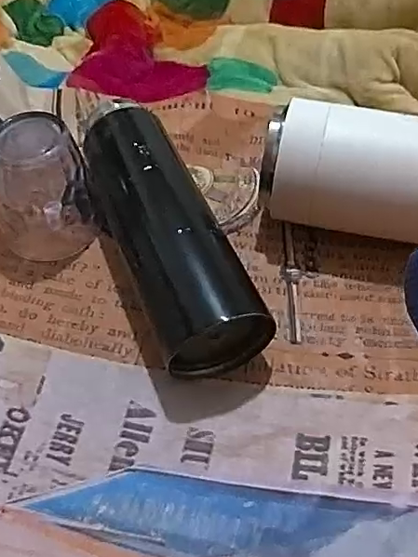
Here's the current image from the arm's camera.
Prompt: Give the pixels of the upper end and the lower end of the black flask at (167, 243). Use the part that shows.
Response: (99, 115) and (238, 368)

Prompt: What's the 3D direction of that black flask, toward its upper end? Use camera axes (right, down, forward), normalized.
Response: [-0.42, -0.73, 0.54]

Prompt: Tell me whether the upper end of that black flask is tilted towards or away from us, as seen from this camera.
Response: Away

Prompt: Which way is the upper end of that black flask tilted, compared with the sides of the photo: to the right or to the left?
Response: Left

